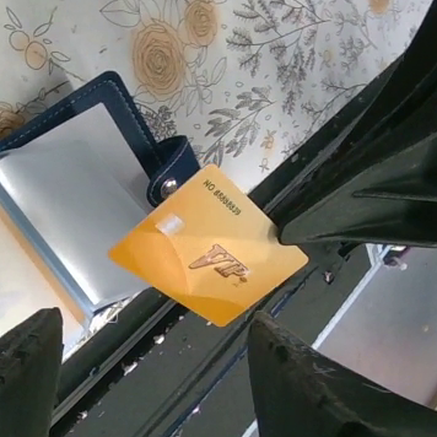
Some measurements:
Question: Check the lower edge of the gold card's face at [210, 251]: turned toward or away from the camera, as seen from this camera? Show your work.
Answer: Normal (right, down, forward): x=0.37, y=0.62, z=-0.69
Result: Away

